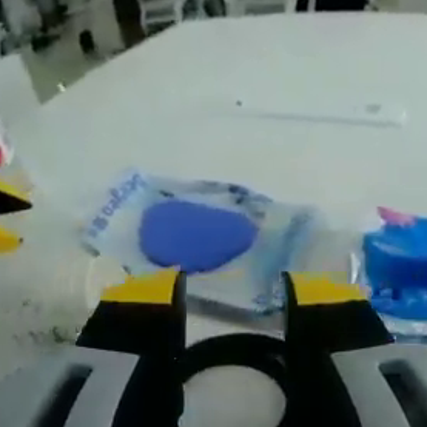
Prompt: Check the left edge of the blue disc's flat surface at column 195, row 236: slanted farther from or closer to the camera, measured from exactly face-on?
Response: farther

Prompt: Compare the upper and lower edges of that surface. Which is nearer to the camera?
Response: lower

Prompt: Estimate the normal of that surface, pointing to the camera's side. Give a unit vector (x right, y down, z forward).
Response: (-0.22, -0.71, -0.67)

